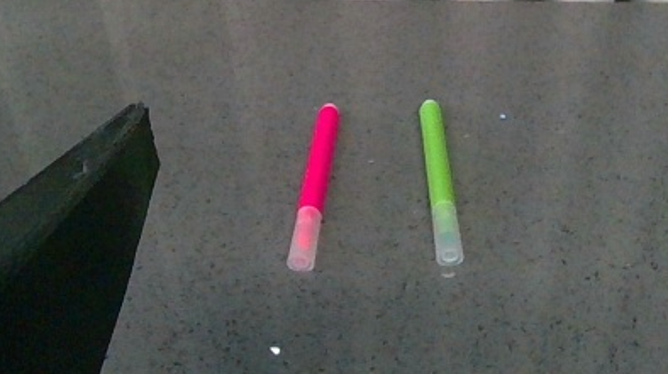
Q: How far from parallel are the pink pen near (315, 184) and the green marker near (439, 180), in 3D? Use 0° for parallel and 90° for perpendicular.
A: 5 degrees.
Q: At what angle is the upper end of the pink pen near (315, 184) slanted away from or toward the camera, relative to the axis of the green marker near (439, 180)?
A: Toward by 2 degrees.
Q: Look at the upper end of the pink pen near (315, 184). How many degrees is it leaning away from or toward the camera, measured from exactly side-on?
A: Away by 42 degrees.
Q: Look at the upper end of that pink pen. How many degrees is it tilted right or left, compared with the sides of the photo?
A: Right by 11 degrees.
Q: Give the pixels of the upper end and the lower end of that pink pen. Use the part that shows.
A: (331, 103) and (298, 271)
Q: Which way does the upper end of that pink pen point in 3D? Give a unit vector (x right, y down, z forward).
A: x=0.12, y=-0.74, z=0.67
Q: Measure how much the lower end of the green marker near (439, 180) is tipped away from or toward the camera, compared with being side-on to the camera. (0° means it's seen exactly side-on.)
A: Toward by 44 degrees.
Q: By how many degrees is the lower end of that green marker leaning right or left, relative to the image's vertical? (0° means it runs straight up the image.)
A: Right by 8 degrees.
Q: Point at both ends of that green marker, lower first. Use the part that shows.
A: (450, 265) and (428, 100)
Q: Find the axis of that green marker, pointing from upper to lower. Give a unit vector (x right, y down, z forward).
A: x=-0.03, y=0.73, z=-0.68
